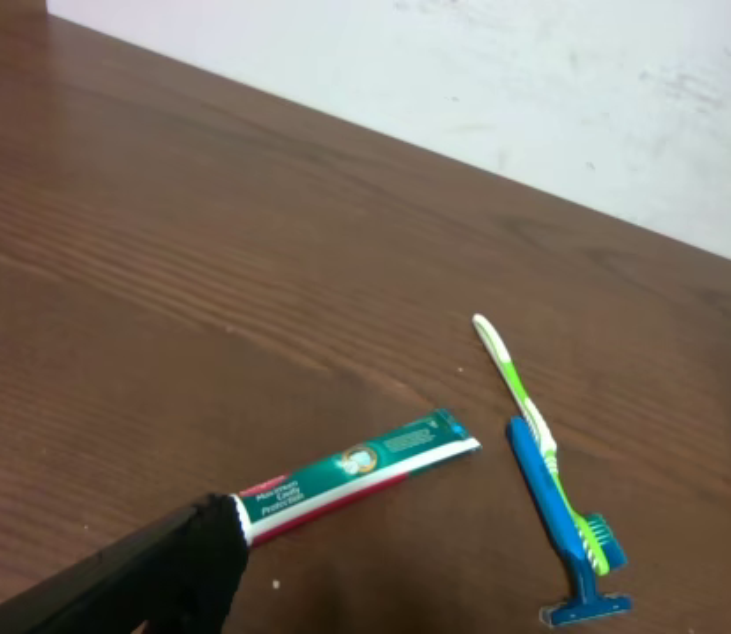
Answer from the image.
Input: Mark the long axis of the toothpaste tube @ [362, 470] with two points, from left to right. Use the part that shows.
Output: [241, 525] and [469, 420]
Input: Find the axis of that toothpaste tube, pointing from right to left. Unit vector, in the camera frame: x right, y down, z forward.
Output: x=-0.80, y=0.19, z=-0.57
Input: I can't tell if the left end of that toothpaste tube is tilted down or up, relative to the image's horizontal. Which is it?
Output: down
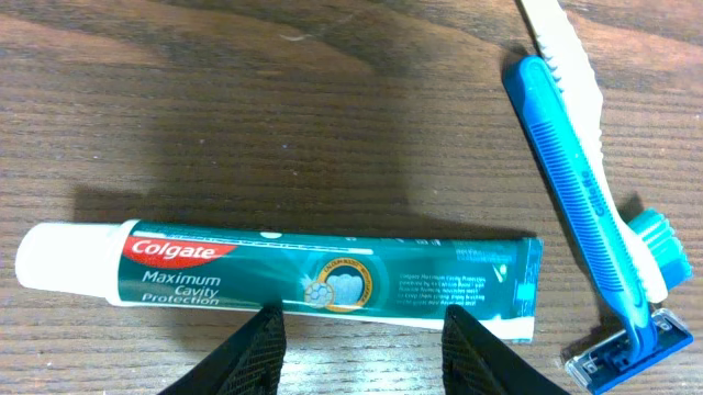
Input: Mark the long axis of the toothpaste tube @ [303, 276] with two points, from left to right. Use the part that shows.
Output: [16, 257] and [544, 290]
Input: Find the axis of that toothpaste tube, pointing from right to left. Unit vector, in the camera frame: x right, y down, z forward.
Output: x=-0.99, y=-0.09, z=-0.09
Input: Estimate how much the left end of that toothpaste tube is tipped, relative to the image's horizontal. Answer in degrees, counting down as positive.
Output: -4
